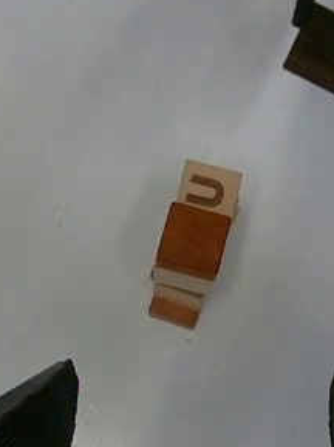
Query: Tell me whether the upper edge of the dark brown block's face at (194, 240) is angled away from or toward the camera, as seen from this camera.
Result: away from the camera
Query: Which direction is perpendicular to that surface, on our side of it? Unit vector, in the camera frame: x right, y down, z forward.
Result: (0.02, -0.31, -0.95)
